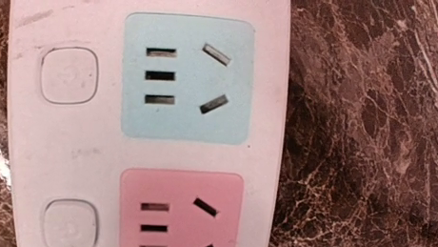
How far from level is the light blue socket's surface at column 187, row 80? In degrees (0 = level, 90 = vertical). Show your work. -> Normal (right, down, forward): [0.20, 0.05, -0.98]
Up: [0.22, 0.04, -0.97]
Result: 2°.
